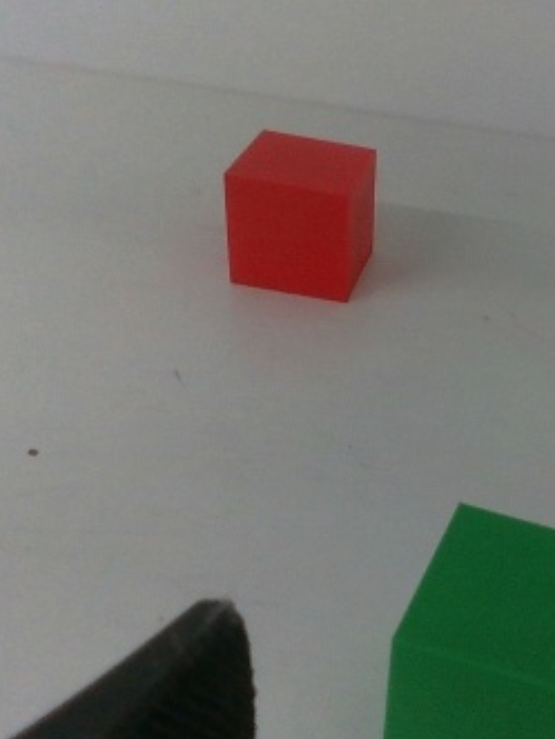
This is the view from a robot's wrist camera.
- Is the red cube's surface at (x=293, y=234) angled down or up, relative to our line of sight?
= down
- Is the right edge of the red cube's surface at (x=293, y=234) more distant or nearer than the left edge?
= nearer
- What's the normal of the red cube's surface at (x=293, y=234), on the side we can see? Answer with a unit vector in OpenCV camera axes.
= x=-0.29, y=0.59, z=-0.76
